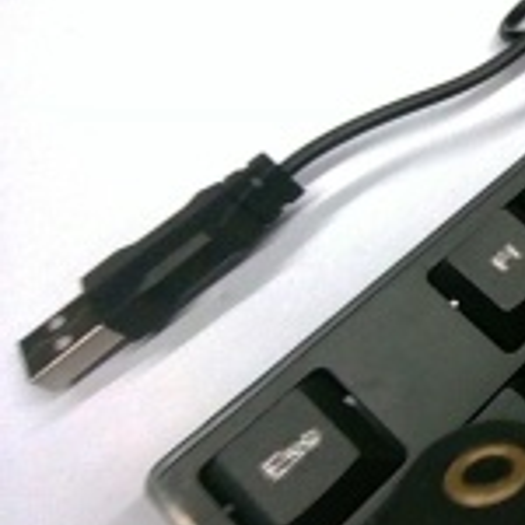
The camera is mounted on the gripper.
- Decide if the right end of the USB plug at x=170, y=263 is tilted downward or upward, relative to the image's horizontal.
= up
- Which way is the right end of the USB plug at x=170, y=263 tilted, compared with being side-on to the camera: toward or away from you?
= toward
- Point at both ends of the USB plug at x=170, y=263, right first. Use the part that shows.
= x=283, y=170 and x=30, y=376
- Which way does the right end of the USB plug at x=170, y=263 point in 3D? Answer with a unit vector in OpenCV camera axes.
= [0.70, -0.71, -0.09]
